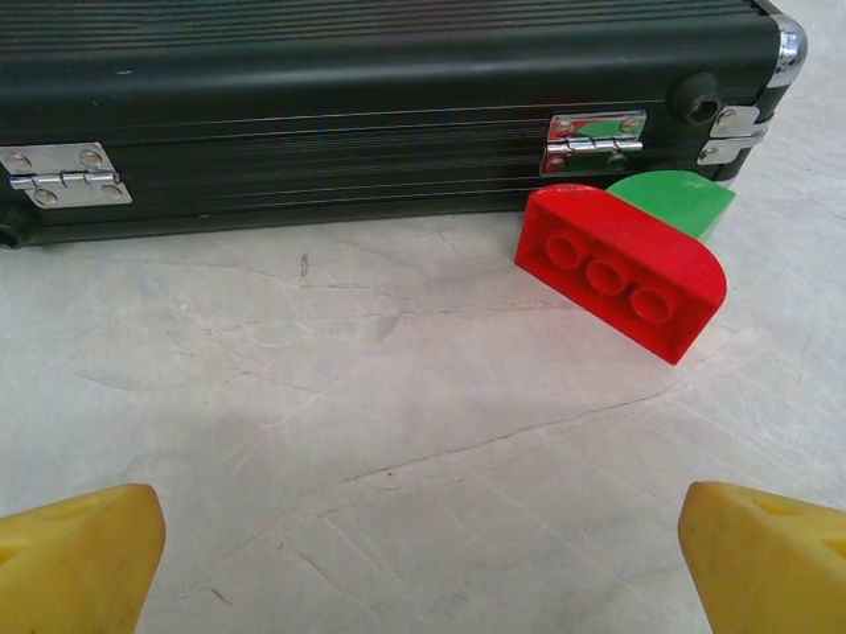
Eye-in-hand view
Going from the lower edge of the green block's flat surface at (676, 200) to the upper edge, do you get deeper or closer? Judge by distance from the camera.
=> Deeper
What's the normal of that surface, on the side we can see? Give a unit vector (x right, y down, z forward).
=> [0.02, -0.55, -0.83]
